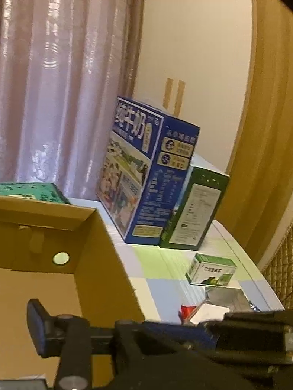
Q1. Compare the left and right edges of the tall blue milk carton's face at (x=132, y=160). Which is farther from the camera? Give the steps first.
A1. Normal (right, down, forward): [-0.83, -0.10, -0.55]
Result: Left.

